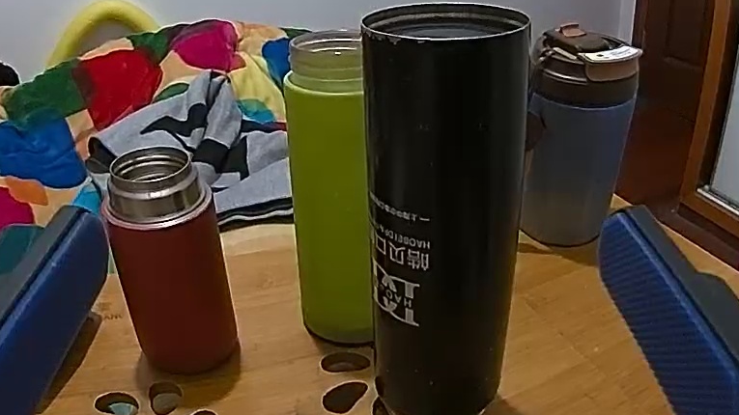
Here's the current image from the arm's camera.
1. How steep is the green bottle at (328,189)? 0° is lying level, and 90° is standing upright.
89 degrees
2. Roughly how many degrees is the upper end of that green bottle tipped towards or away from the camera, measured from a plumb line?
away by 1 degree
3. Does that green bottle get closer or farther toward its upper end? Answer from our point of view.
closer
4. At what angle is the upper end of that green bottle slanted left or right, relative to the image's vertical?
left by 3 degrees
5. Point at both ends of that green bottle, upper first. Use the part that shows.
(321,31) and (336,346)
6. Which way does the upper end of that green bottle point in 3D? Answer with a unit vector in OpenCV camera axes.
(-0.01, -0.87, -0.49)
